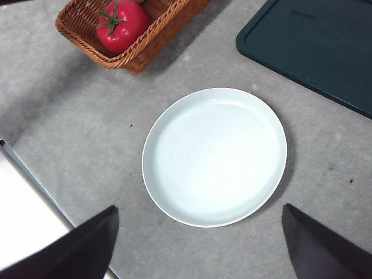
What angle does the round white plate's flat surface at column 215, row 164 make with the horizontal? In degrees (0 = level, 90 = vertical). 0°
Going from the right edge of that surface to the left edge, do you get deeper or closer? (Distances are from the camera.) deeper
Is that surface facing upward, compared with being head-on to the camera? yes
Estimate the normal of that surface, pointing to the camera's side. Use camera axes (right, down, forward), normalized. (-0.32, -0.40, -0.86)
